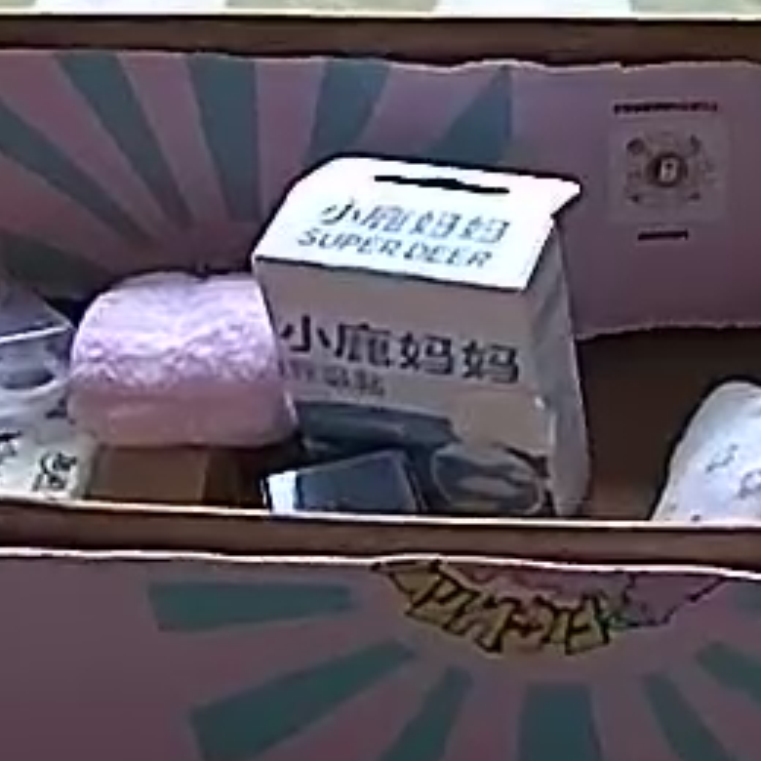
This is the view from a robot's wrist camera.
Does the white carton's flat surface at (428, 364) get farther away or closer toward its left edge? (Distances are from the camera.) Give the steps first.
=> Normal (right, down, forward): x=-0.37, y=0.67, z=-0.65
Result: Farther away.
